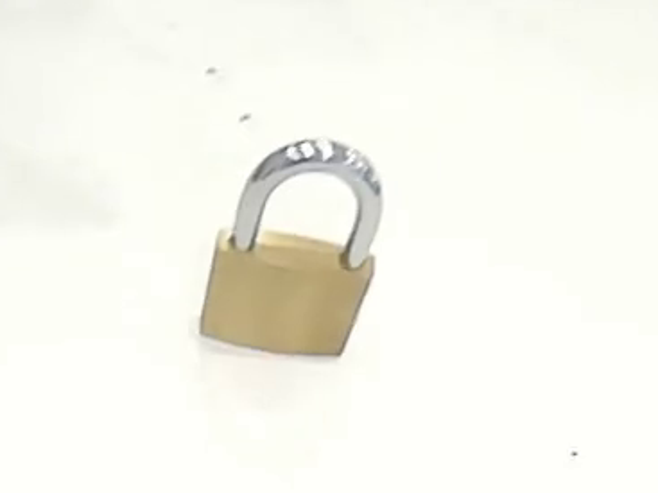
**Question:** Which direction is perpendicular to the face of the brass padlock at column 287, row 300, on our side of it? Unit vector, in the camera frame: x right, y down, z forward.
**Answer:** x=0.03, y=0.58, z=-0.82

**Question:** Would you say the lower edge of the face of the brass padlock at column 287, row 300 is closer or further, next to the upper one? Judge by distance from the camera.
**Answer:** Further.

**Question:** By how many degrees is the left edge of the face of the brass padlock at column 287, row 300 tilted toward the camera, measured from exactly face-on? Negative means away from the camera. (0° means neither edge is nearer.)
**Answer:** 0

